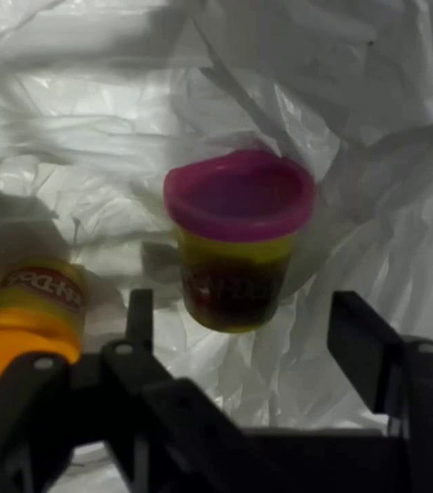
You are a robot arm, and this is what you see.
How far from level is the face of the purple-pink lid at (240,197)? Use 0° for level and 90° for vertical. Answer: 79°
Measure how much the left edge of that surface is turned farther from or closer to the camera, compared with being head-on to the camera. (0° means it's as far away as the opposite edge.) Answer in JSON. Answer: {"direction": "none", "degrees": 0}
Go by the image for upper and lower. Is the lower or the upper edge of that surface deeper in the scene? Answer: the upper edge
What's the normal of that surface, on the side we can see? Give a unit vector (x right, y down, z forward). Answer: [-0.03, -0.75, -0.66]
